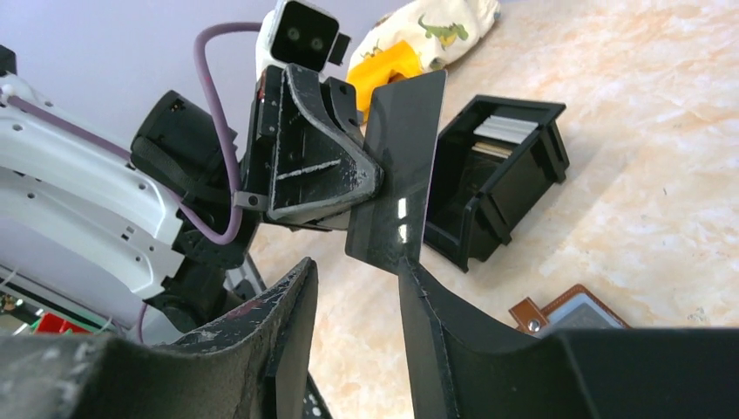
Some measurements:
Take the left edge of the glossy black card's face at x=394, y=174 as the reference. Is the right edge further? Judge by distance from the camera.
No

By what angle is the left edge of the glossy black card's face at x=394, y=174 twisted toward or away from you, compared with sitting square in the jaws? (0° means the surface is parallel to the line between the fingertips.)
55 degrees away from me

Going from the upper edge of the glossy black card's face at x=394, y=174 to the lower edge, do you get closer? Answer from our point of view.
Yes

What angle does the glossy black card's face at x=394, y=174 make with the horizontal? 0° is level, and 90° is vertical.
32 degrees

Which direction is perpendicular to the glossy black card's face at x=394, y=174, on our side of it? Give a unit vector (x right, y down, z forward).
[-0.82, -0.14, -0.56]

